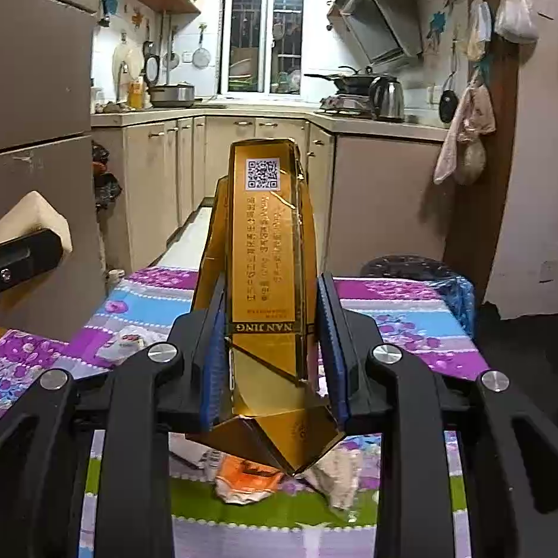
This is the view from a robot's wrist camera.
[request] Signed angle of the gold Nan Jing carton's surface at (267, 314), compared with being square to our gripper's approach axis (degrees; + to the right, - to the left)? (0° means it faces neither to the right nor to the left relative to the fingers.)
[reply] 2
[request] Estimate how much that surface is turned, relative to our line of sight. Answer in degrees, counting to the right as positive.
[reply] 1
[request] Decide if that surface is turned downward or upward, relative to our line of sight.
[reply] up
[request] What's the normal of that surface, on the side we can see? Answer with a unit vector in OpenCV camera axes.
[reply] (0.04, -0.25, -0.97)
